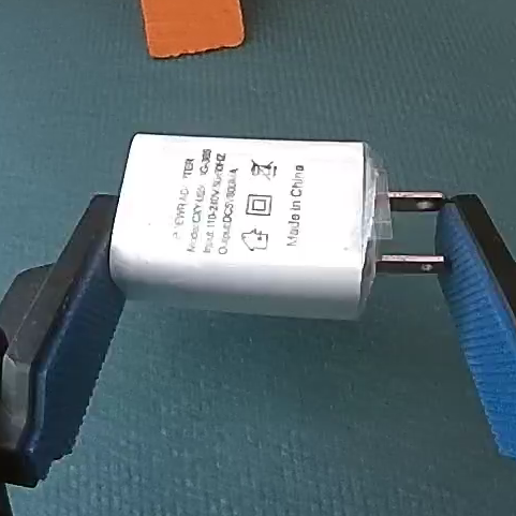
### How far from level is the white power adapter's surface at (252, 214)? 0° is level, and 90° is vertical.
7°.

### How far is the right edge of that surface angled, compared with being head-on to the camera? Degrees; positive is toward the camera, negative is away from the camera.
6

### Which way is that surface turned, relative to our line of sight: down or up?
Up.

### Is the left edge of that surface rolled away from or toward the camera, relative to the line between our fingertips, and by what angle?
3° away from the camera.

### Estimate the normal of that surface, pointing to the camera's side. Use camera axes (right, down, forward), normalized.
[-0.08, -0.35, -0.93]

